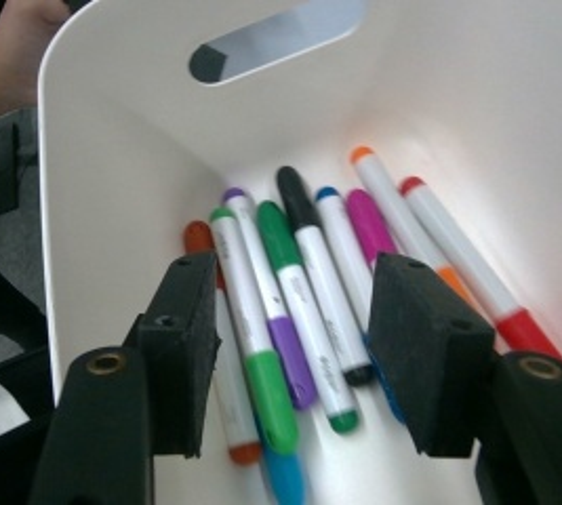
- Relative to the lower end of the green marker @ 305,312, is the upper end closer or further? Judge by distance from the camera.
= further
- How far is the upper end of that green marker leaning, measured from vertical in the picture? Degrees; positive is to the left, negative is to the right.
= 20
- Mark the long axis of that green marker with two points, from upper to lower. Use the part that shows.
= 264,202 and 348,431
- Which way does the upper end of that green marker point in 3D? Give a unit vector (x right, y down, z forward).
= (-0.32, -0.87, 0.39)
